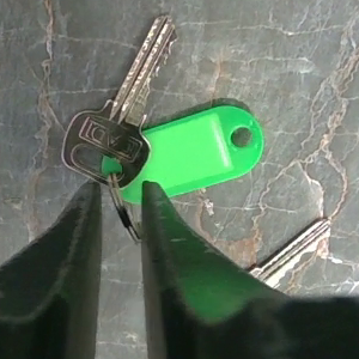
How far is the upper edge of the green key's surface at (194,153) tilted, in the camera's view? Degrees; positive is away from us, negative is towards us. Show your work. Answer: Normal (right, down, forward): (0.05, 0.40, -0.92)
Result: -21
